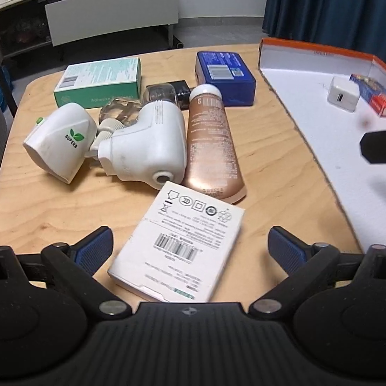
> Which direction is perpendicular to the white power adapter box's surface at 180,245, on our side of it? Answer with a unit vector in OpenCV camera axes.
(0.03, -0.57, -0.82)
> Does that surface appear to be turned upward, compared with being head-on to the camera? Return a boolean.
true
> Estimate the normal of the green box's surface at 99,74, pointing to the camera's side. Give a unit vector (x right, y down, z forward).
(0.02, -0.58, -0.82)
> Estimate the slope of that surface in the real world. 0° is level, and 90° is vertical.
1 deg
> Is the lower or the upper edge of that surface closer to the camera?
the lower edge
